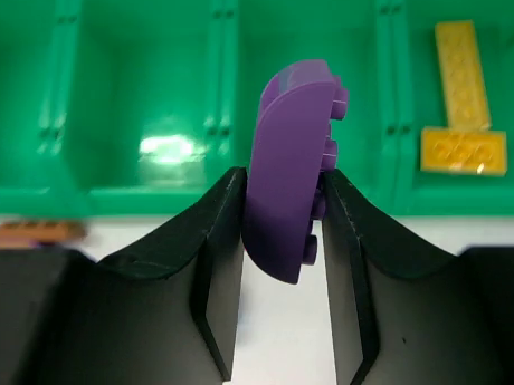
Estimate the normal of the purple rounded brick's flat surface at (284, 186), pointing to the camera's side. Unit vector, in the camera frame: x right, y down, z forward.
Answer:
(-0.13, 0.38, -0.91)
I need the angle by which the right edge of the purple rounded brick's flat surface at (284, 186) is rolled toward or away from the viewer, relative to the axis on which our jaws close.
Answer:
Toward the viewer by 3°
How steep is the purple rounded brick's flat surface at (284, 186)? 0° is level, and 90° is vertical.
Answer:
28°
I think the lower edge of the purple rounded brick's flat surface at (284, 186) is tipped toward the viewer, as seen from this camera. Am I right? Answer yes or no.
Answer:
No
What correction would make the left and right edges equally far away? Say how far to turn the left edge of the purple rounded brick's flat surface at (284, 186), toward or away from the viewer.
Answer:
Turn it toward the viewer by 5°
